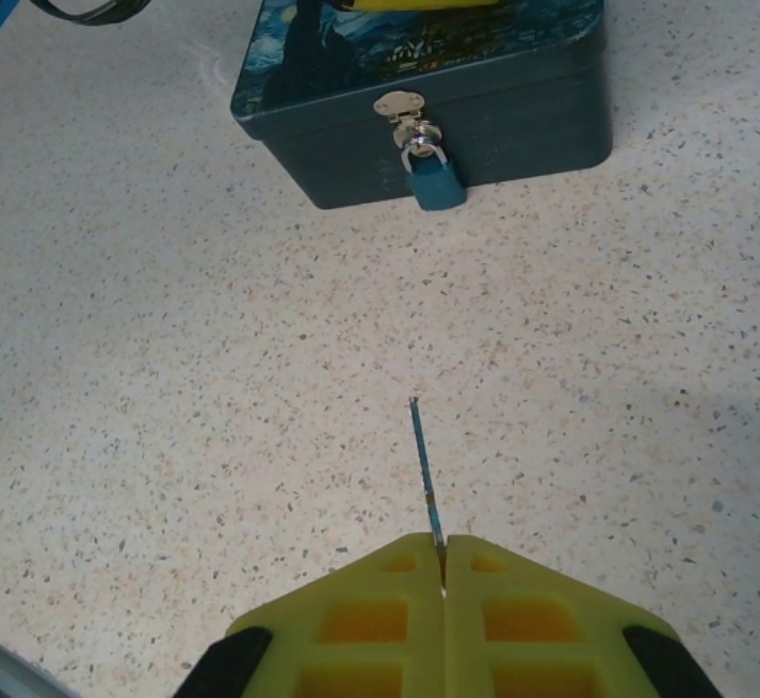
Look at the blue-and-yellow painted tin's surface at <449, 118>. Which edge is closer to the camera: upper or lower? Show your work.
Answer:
Normal (right, down, forward): [-0.10, 0.92, -0.37]
Result: Upper
